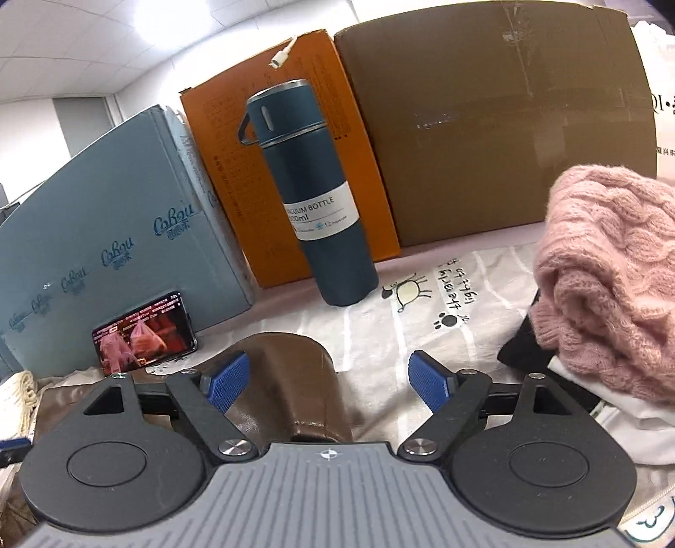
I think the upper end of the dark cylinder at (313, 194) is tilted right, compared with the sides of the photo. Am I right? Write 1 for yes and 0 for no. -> 0
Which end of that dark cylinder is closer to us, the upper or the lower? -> upper
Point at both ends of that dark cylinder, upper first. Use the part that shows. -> (270, 87) and (356, 302)
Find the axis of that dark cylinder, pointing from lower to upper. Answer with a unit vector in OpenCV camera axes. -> x=-0.34, y=-0.84, z=-0.41
